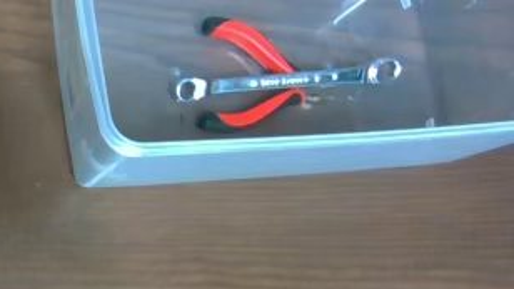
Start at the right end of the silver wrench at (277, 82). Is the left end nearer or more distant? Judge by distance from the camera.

Nearer.

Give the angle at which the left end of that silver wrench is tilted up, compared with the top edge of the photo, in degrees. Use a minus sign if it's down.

-5

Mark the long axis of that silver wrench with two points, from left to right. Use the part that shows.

(174, 90) and (400, 72)

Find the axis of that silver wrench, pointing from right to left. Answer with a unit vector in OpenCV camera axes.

x=-0.82, y=0.04, z=-0.57

